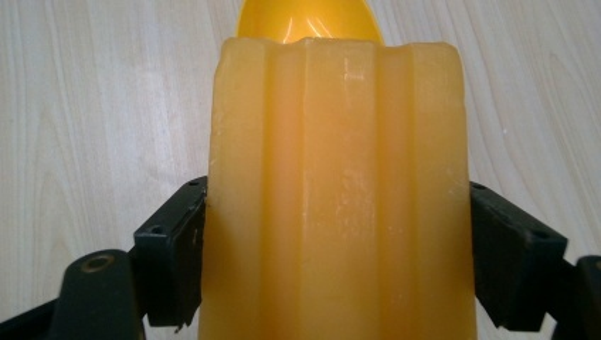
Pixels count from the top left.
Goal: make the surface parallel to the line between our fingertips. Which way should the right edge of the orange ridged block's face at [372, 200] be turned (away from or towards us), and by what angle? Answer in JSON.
{"turn": "towards", "degrees": 4}

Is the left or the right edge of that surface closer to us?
left

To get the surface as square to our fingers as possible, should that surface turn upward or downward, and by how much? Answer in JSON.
{"turn": "down", "degrees": 25}

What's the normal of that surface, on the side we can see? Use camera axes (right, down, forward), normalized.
[0.08, -0.13, -0.99]

